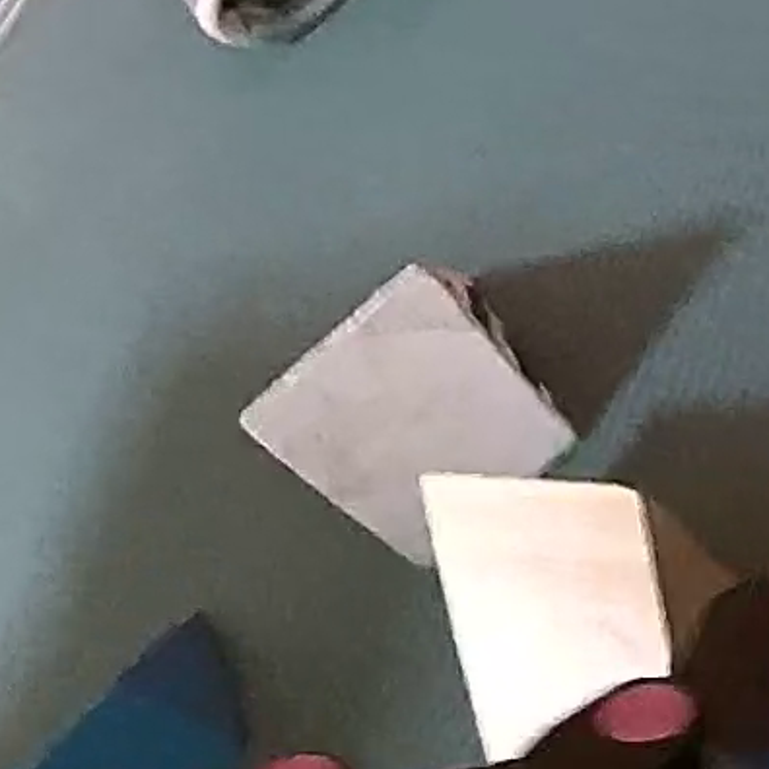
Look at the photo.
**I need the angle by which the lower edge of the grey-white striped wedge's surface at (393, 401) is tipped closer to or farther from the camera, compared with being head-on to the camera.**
38° farther from the camera

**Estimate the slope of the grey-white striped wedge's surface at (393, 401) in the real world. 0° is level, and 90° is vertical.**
87°

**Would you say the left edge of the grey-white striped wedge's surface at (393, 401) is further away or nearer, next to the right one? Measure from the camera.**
nearer

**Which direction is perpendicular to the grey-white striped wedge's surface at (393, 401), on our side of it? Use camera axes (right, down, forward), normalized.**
[0.26, 0.59, -0.77]

